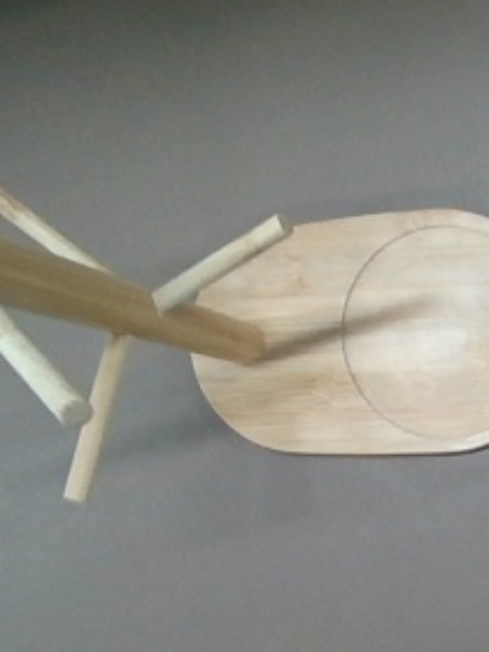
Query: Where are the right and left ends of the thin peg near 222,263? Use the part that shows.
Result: 287,222 and 156,305
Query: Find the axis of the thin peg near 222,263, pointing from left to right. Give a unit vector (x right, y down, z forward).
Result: (0.70, -0.43, -0.57)
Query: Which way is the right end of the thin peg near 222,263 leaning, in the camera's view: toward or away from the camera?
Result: toward the camera
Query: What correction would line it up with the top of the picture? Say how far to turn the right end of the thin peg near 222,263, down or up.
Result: turn it down by 32 degrees
